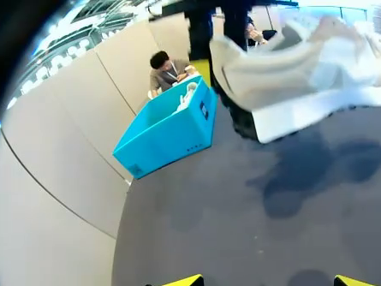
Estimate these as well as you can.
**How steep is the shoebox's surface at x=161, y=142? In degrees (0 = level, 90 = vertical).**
88 degrees

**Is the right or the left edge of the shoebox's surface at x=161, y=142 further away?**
left

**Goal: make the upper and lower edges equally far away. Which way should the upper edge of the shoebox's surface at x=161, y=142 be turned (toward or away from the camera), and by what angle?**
turn it away from the camera by 39 degrees

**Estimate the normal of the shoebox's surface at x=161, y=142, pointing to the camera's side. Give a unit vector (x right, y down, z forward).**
(-0.10, 0.61, -0.78)

